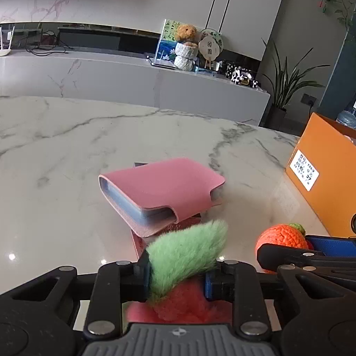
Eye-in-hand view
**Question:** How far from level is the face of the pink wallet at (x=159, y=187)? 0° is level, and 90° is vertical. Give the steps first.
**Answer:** Normal (right, down, forward): x=0.18, y=-0.86, z=-0.48
Up: x=0.24, y=-0.81, z=-0.54
Result: 6°.

